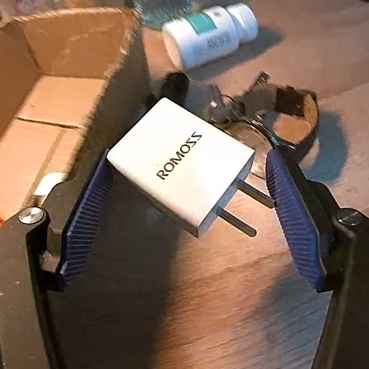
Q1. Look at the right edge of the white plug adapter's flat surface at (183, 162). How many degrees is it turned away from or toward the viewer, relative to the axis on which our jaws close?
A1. 4 degrees toward the viewer

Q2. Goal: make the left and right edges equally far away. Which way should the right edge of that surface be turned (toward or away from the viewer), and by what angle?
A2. Turn it 4 degrees away from the viewer

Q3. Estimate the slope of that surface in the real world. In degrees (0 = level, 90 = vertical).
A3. 9 degrees

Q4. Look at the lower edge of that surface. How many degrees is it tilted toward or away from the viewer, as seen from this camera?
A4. 24 degrees toward the viewer

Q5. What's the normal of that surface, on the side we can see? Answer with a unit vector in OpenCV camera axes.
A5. (-0.07, -0.35, -0.93)

